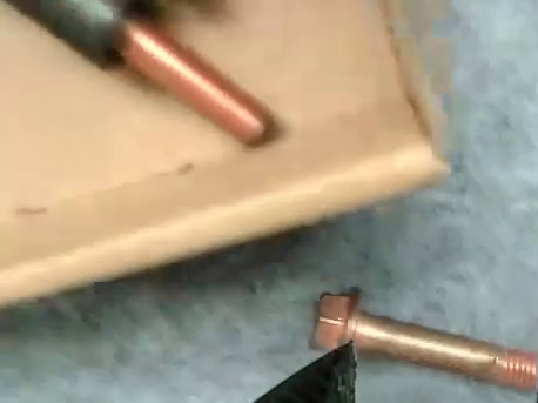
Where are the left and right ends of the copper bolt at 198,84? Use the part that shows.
120,31 and 266,131
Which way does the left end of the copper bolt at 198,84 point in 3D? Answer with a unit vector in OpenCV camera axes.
x=-0.83, y=-0.55, z=0.07
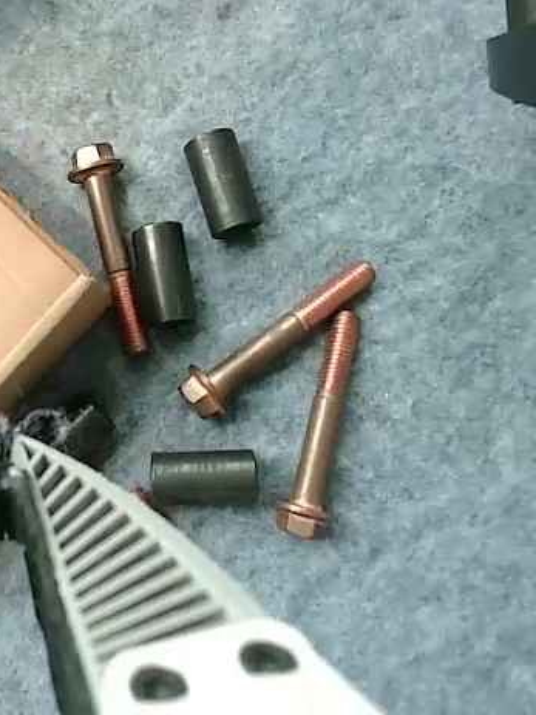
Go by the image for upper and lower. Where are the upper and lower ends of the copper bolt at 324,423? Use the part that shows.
348,310 and 300,537
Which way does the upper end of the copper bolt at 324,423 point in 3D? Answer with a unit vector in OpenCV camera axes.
x=0.21, y=-0.96, z=0.17
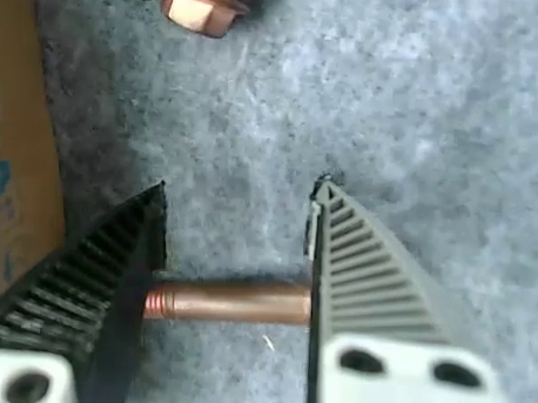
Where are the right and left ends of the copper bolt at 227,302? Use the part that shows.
311,306 and 145,299
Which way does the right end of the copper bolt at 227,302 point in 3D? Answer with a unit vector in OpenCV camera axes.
x=0.99, y=-0.03, z=-0.15
